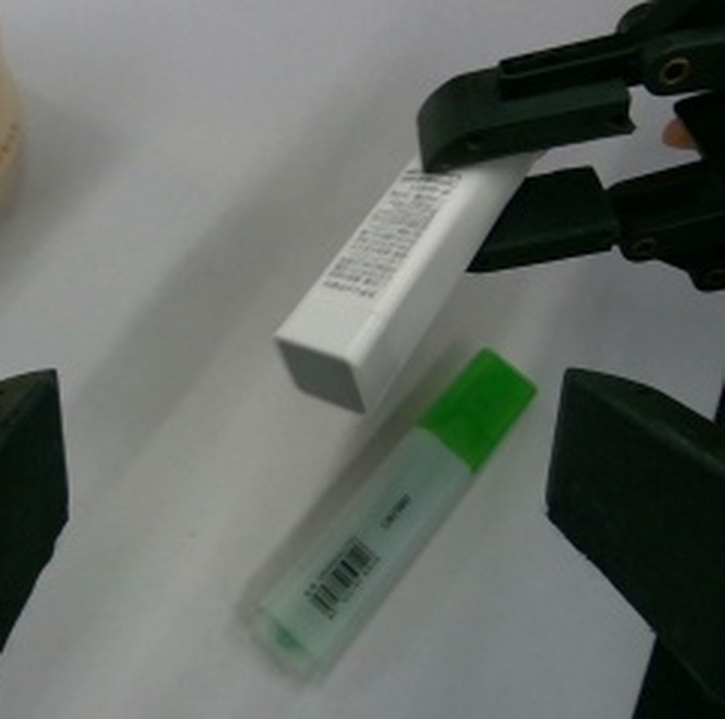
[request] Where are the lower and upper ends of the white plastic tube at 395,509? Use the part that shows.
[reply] 278,656 and 509,364
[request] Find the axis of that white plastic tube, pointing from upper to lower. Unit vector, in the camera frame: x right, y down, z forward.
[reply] (-0.60, 0.67, -0.45)
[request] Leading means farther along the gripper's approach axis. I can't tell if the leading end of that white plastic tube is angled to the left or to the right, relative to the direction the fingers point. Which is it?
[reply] right
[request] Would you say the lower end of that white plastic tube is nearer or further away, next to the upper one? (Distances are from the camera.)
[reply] nearer
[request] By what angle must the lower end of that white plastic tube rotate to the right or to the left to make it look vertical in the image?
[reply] turn it 38° right
